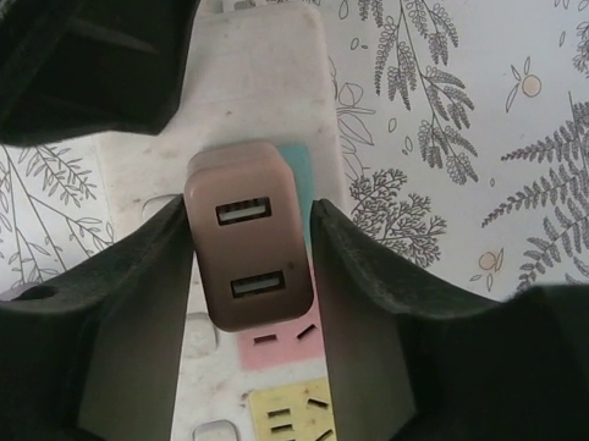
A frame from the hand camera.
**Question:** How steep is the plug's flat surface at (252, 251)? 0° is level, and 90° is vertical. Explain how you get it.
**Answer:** Normal (right, down, forward): (0.13, 0.28, -0.95)
Up: (0.15, 0.30, -0.94)
Result: 1°.

